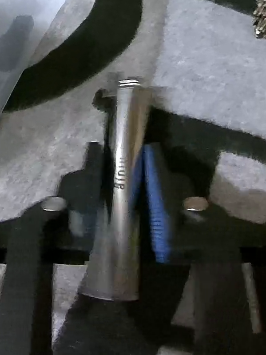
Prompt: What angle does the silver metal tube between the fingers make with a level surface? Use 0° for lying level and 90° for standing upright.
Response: 0 degrees

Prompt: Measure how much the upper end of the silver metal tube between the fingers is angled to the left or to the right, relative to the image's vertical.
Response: to the right by 6 degrees

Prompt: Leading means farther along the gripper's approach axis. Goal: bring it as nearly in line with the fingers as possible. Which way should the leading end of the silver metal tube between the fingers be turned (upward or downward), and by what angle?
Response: turn it downward by 40 degrees

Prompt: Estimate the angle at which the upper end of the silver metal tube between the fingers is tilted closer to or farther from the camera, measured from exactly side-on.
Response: farther from the camera by 16 degrees

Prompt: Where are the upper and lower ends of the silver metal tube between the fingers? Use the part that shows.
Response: 133,78 and 111,300

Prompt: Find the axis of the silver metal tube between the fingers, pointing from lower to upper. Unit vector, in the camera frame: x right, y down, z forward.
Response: (0.07, -0.96, 0.28)

